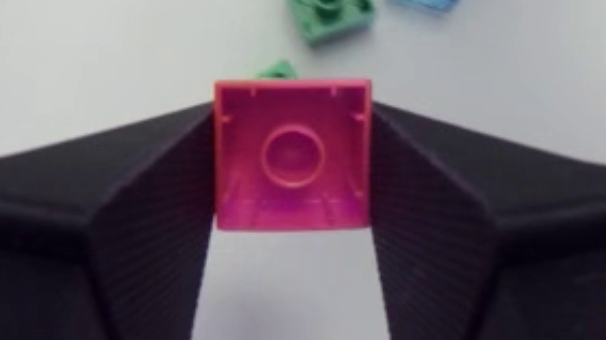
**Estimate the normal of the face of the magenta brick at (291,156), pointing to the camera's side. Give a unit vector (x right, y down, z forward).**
[0.01, 0.22, -0.98]

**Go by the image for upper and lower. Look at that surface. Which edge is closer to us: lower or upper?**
Upper.

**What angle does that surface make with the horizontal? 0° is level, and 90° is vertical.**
11°.

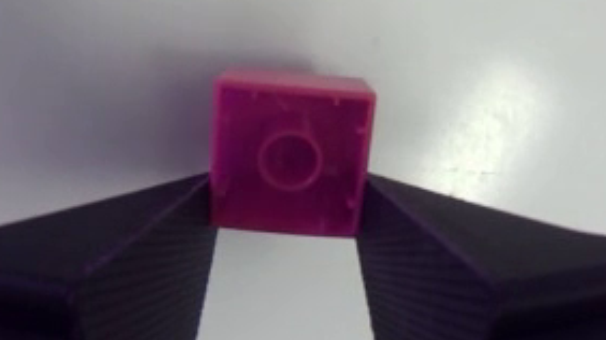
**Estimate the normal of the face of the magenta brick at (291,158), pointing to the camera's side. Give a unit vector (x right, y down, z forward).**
[0.01, 0.35, -0.94]

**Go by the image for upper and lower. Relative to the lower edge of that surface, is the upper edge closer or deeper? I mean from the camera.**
Closer.

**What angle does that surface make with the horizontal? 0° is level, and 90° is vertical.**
5°.

